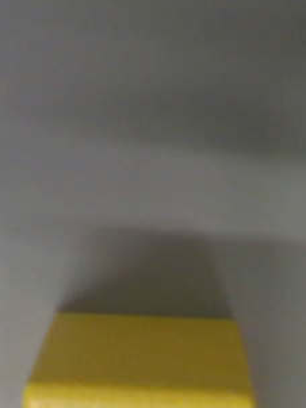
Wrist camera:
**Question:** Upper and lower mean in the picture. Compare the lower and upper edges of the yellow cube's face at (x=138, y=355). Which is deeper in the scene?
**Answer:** upper

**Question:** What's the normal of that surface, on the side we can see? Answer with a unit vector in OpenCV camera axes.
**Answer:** (0.03, -0.98, -0.21)

